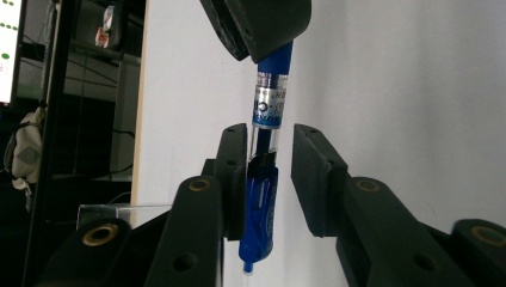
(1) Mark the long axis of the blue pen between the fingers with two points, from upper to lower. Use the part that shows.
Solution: (274,40) and (253,275)
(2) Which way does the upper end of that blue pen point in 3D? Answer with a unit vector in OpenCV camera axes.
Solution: [0.07, -0.94, -0.33]
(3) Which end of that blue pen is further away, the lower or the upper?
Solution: lower
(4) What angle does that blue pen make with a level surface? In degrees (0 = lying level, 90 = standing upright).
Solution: 14 degrees
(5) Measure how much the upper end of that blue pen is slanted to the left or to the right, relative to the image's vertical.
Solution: 5 degrees right
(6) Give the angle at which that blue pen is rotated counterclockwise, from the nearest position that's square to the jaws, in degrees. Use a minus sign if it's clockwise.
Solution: -4
